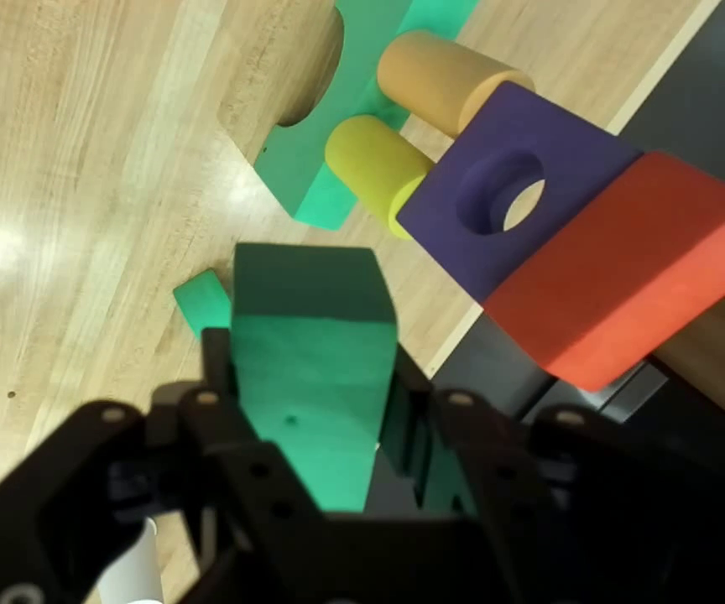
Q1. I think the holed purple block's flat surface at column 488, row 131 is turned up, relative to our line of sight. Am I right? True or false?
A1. True

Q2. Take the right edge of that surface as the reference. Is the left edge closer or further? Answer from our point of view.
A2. Further

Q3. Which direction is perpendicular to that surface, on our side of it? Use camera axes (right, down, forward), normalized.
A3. (-0.68, -0.29, -0.67)

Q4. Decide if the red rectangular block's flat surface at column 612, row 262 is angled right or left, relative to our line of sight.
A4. Left

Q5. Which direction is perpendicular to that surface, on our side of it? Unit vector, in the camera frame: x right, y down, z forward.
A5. (-0.59, -0.34, -0.73)

